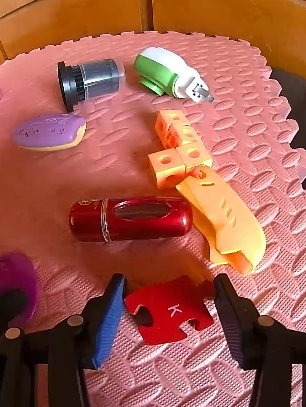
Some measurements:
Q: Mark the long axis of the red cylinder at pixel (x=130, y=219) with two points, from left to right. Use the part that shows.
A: (x=69, y=222) and (x=192, y=217)
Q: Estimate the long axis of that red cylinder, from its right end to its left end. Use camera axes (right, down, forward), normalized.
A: [-1.00, 0.03, -0.01]
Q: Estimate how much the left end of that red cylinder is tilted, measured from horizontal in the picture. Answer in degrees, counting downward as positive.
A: 2
